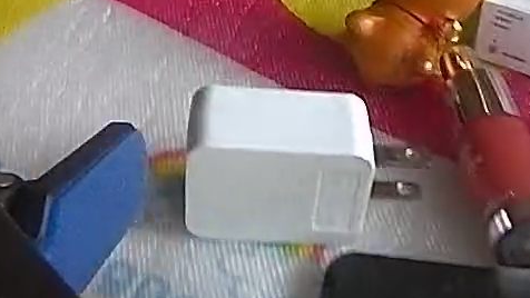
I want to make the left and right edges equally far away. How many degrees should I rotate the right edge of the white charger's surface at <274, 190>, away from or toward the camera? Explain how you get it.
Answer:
Normal (right, down, forward): [-0.01, 0.66, -0.75]
Result: 0°
